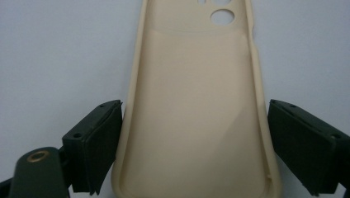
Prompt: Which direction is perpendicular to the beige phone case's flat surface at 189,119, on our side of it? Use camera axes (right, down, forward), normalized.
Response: (-0.07, -0.41, -0.91)

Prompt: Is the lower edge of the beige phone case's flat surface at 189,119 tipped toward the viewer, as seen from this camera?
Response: Yes

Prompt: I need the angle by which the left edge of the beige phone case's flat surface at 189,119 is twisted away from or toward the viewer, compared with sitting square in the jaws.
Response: Away from the viewer by 4 deg

